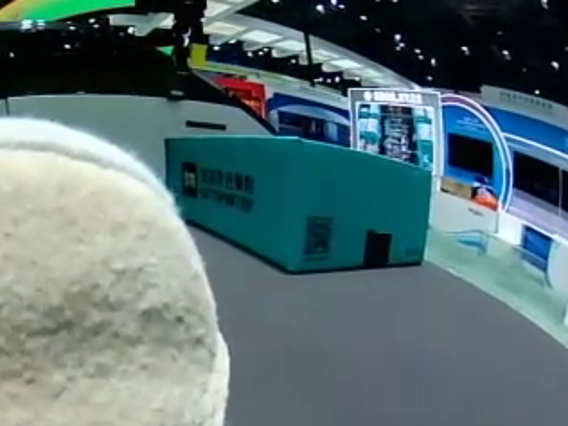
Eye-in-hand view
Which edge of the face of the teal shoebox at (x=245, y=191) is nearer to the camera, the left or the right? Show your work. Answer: Normal (right, down, forward): [-0.78, 0.00, -0.63]
Result: right
